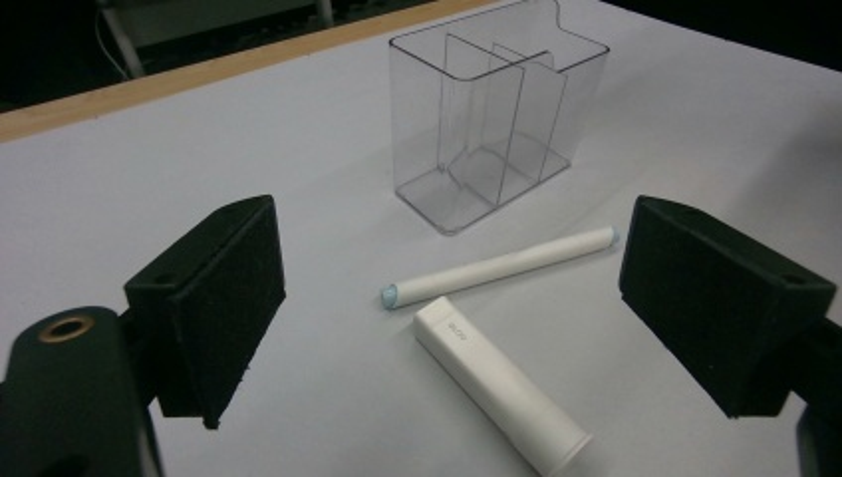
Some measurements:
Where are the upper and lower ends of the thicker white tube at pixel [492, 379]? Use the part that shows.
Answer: [422, 308] and [573, 460]
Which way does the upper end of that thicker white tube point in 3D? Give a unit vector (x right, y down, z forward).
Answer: (-0.62, -0.54, 0.57)
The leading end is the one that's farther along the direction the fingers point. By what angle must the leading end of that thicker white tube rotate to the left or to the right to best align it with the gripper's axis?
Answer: Turn it 42 deg to the right
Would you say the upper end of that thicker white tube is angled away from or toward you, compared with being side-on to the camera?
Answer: Away from me
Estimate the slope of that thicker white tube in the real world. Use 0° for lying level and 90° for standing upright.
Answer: 2 deg
